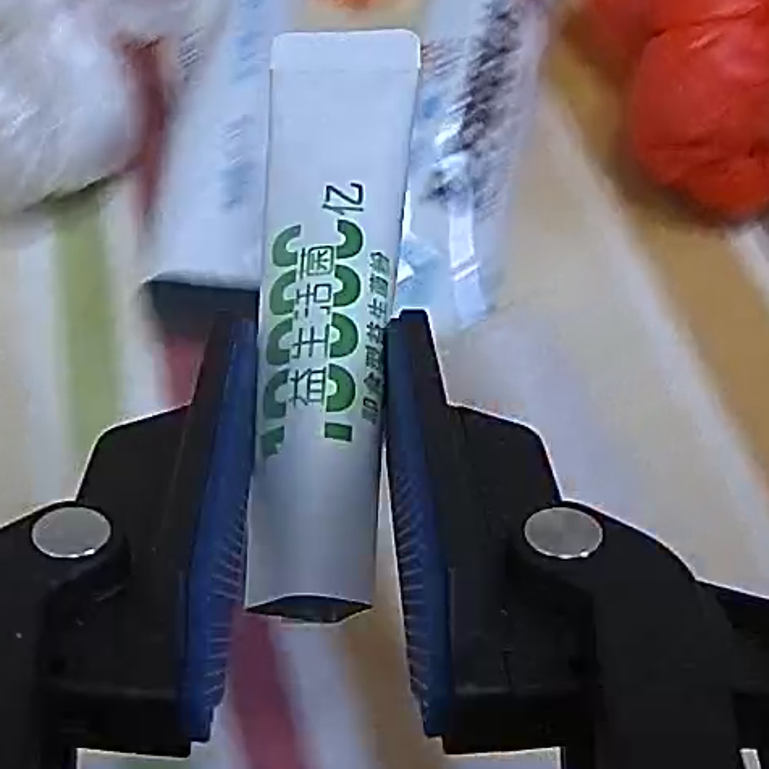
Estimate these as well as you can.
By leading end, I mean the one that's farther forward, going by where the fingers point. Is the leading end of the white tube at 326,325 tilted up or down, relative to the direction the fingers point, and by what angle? Up by 43°
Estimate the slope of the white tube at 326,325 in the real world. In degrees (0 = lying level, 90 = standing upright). 15°
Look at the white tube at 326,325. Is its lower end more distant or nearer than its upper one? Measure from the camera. Nearer
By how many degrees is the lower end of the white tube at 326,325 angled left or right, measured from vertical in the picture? Left by 4°
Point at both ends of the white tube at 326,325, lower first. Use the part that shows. 305,620 and 346,27
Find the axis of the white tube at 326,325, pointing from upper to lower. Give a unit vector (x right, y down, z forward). x=-0.04, y=0.96, z=-0.27
